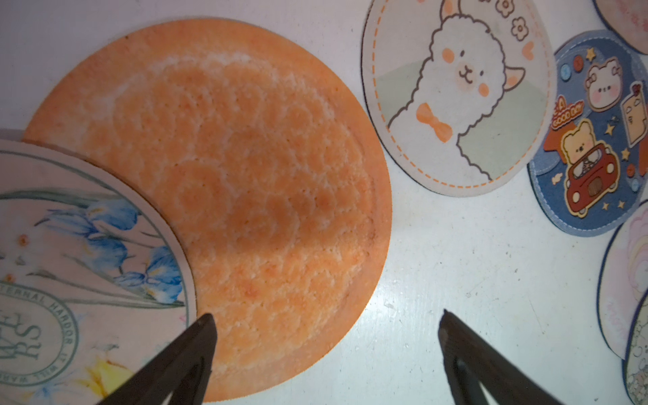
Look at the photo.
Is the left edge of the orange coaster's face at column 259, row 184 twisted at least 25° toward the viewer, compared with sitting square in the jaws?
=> no
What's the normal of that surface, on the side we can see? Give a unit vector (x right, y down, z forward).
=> x=0.24, y=0.09, z=-0.97
